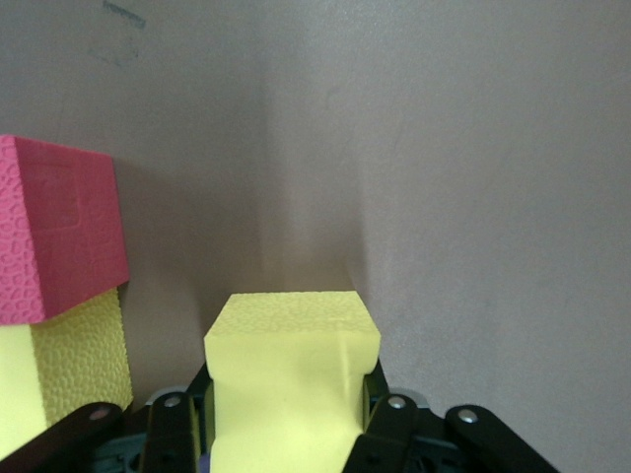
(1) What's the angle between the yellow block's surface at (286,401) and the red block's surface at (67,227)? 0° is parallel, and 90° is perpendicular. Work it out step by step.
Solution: Normal (right, down, forward): (0.05, 0.15, -0.99)
Other normal: (1.00, -0.09, 0.03)
Result: 90 degrees
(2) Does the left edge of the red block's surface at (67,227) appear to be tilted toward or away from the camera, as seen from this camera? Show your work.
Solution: Normal (right, down, forward): (1.00, -0.09, 0.03)
Result: toward
